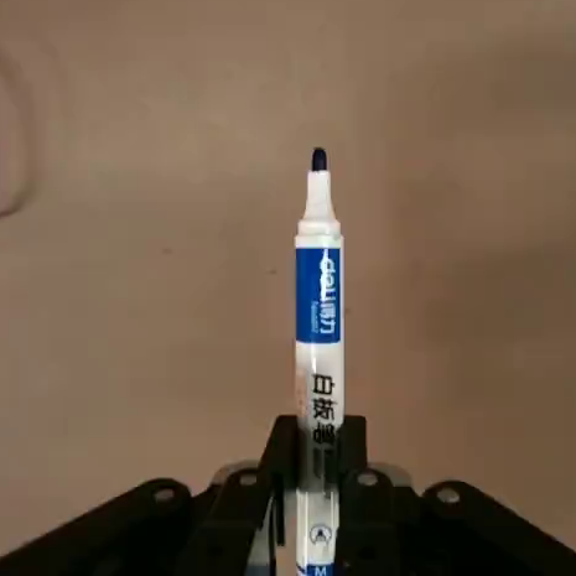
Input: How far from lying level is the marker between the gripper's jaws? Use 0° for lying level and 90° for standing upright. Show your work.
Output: Ends: upper (319,149); lower (318,575)
Axis, lower to upper (right, down, forward): (0.00, -1.00, -0.01)
Up: (-0.24, 0.33, -0.92)
Result: 18 deg
